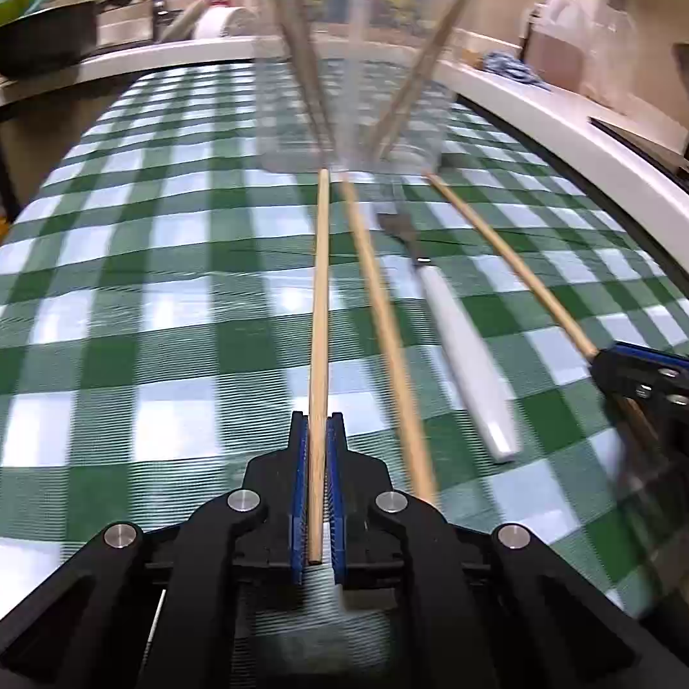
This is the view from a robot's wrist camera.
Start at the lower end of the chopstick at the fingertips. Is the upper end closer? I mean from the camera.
no

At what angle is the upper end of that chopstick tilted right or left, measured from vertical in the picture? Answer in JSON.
{"direction": "right", "degrees": 1}

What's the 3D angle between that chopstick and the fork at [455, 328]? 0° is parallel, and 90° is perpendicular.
8°

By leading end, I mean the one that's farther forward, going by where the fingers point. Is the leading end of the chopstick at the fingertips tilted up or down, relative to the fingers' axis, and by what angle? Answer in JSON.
{"direction": "up", "degrees": 29}

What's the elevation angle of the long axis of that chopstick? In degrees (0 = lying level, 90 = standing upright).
2°

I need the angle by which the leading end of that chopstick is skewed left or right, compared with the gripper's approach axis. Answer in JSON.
{"direction": "right", "degrees": 2}

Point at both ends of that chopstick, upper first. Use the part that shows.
[324, 169] and [314, 563]

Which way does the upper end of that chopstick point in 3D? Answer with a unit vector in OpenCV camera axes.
[-0.02, -0.74, 0.67]

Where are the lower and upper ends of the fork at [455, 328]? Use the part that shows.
[511, 458] and [388, 202]

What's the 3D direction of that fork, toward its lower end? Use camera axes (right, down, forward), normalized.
[0.16, 0.73, -0.67]

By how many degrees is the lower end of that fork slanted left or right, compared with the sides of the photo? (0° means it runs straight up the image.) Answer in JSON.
{"direction": "right", "degrees": 26}

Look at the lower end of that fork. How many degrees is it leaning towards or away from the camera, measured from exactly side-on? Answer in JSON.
{"direction": "towards", "degrees": 45}

